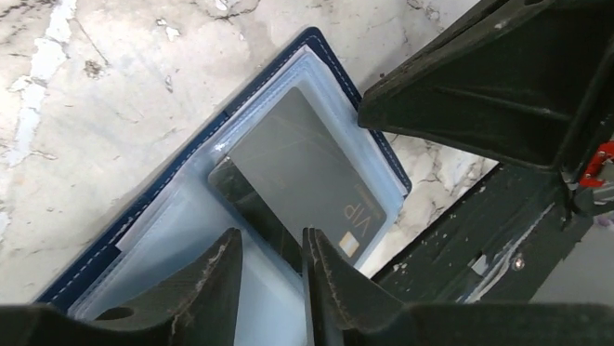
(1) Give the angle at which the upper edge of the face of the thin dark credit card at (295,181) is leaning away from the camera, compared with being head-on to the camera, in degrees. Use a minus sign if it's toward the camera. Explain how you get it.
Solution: Normal (right, down, forward): x=0.59, y=0.07, z=-0.81
Result: -6
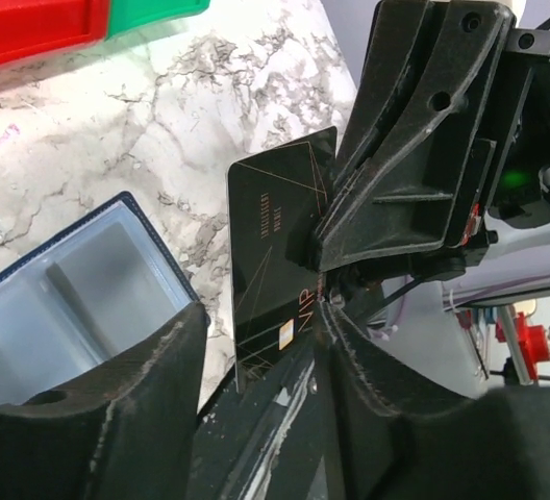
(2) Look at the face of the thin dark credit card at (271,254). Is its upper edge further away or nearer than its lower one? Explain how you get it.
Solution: Normal (right, down, forward): x=0.77, y=0.30, z=-0.56
Result: Nearer
